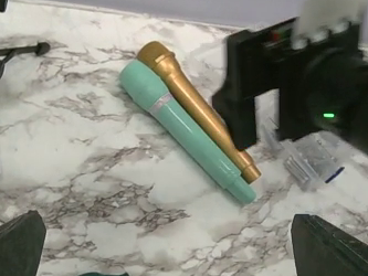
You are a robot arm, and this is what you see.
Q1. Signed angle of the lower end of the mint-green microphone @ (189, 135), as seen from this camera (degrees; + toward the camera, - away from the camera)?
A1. 4

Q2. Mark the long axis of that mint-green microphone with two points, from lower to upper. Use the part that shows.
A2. (252, 201) and (125, 67)

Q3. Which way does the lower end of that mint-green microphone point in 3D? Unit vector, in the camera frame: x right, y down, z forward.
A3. x=0.68, y=0.73, z=-0.07

